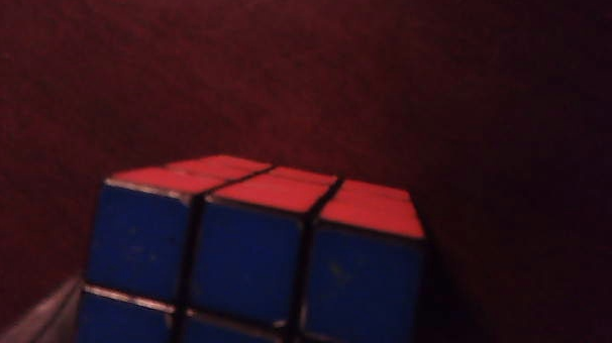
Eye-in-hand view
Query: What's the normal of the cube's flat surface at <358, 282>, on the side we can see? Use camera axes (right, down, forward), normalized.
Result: [-0.12, 0.06, -0.99]
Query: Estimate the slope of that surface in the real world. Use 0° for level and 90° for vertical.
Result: 3 degrees
